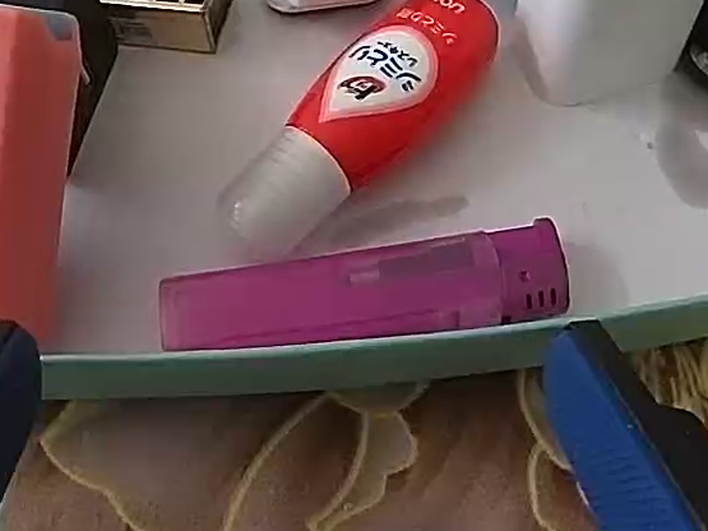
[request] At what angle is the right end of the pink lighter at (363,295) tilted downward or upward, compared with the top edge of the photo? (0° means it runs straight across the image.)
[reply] up by 7 degrees
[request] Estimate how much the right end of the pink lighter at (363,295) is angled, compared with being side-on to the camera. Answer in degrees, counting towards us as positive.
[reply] -3
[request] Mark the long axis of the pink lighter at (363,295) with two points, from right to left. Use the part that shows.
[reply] (565,266) and (159,316)
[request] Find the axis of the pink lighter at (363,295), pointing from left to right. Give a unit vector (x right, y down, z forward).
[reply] (0.99, -0.12, 0.04)
